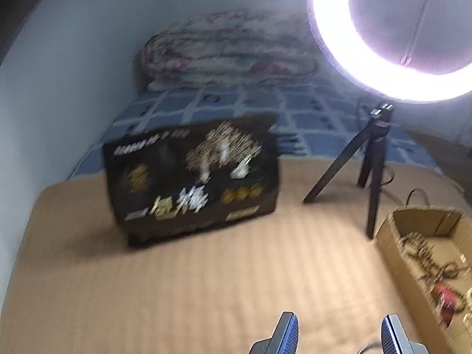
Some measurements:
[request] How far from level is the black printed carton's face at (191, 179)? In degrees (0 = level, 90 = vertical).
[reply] 68 degrees.
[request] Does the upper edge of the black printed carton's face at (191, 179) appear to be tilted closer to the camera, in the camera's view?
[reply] Yes.
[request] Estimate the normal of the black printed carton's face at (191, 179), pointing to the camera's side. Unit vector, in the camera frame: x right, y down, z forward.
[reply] (0.23, 0.20, -0.95)
